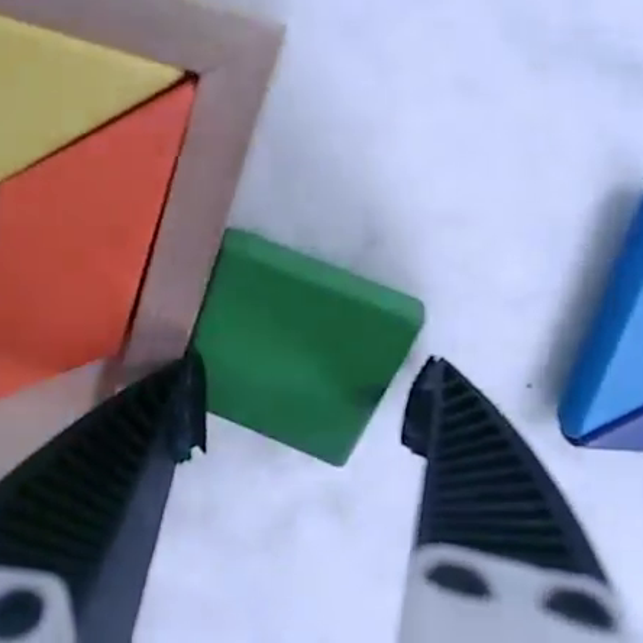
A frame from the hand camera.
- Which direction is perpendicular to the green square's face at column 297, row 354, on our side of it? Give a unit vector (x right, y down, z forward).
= [0.03, 0.52, -0.86]
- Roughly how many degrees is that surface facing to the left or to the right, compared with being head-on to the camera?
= 0°
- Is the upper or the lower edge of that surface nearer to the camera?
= upper
